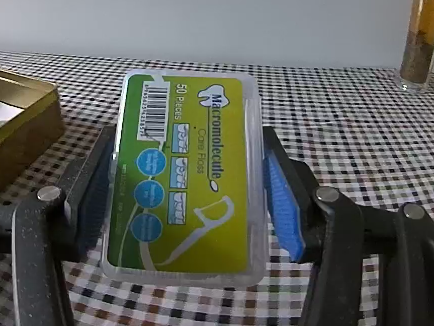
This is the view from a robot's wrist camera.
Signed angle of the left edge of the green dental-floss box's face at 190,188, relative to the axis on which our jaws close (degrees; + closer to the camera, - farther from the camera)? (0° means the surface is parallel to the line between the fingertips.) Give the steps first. Normal (right, down, forward): [0.09, -0.26, -0.96]
Line between the fingertips: [0.99, -0.02, 0.10]
Result: 0
